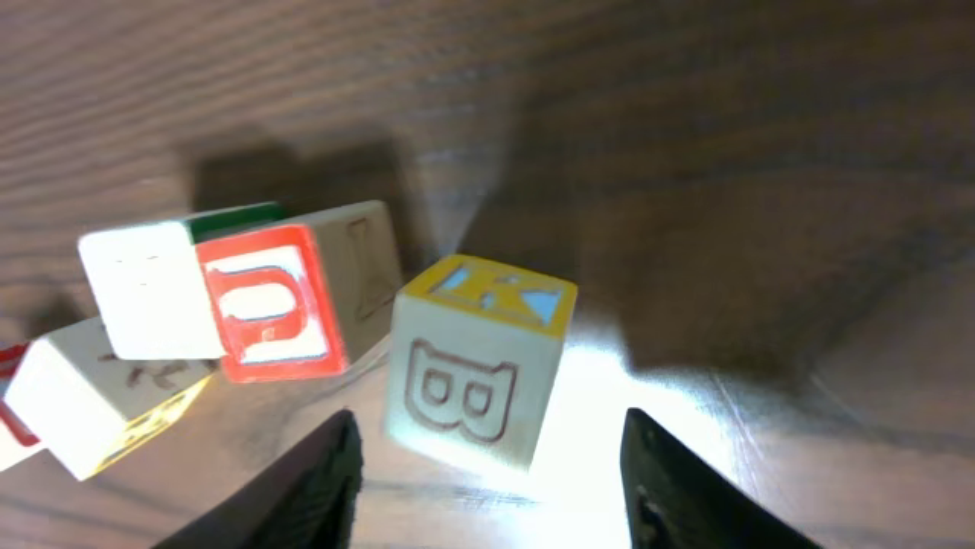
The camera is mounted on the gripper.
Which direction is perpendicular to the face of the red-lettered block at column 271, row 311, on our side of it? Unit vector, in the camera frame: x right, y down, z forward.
[-0.27, 0.26, -0.93]

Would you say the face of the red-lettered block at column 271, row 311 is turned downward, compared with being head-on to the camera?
yes

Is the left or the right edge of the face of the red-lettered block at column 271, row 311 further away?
left

